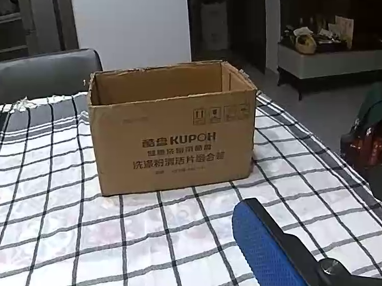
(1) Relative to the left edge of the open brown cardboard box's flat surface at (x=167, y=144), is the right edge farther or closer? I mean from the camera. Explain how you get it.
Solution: Normal (right, down, forward): [0.21, 0.52, -0.83]
Result: farther
